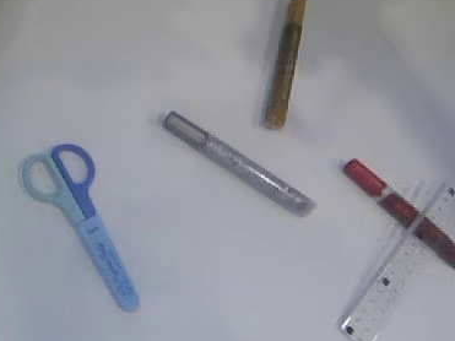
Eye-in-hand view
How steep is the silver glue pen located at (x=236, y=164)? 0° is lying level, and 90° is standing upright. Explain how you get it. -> Ends: left (x=166, y=117); right (x=309, y=212)
Axis, right to left (right, down, forward): [-0.79, -0.55, -0.27]
Up: [0.51, -0.36, -0.78]
Result: 0°
